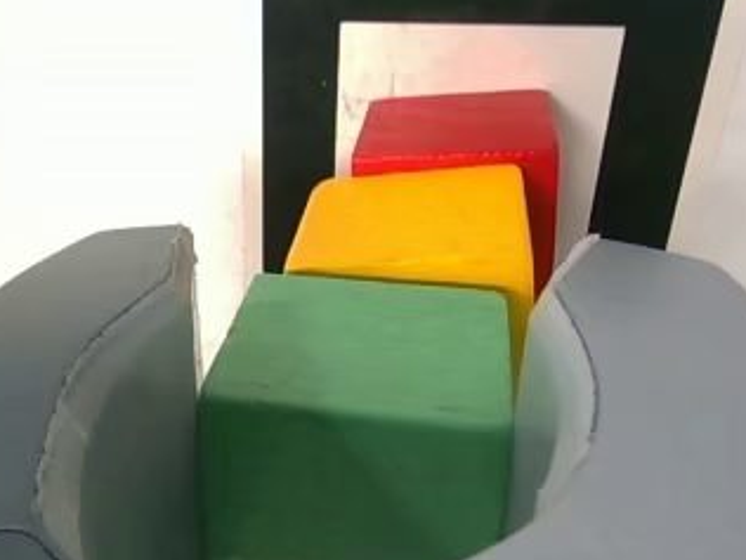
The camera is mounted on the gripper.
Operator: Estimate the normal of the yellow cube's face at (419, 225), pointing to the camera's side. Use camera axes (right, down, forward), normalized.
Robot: (-0.06, -0.88, -0.47)
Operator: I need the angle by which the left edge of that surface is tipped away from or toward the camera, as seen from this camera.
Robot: 6 degrees away from the camera
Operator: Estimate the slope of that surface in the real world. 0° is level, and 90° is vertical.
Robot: 88 degrees
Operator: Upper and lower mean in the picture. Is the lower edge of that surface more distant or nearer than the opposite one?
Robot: nearer
